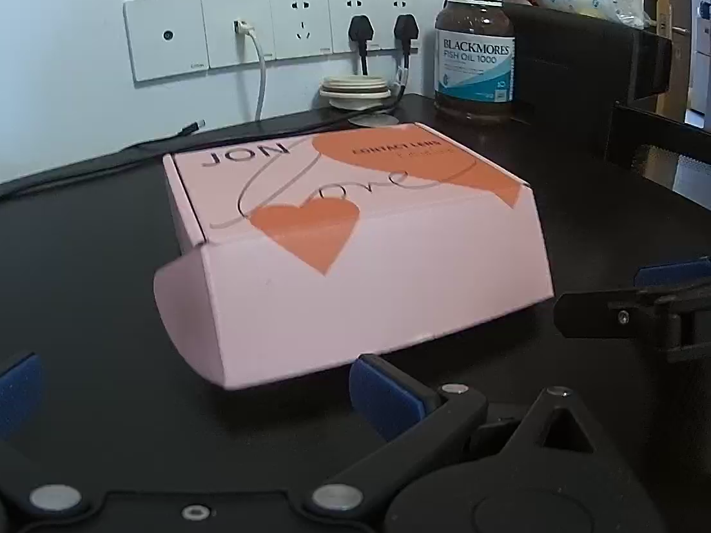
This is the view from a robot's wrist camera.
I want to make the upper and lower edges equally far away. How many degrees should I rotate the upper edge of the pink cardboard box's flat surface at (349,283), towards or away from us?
turn it towards us by 4 degrees
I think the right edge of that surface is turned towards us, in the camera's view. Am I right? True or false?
false
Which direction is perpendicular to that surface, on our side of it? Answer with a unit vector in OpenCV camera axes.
x=0.38, y=-0.11, z=-0.92
